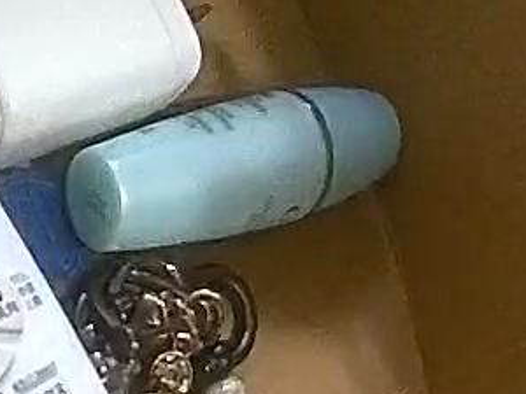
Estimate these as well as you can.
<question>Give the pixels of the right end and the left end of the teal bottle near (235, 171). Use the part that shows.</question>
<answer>(398, 119) and (67, 217)</answer>
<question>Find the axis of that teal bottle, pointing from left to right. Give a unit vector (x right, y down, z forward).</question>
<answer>(0.74, -0.20, 0.64)</answer>
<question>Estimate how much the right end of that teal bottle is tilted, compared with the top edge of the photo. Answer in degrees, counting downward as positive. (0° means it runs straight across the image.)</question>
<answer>-17</answer>
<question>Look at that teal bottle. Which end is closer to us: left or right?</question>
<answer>left</answer>
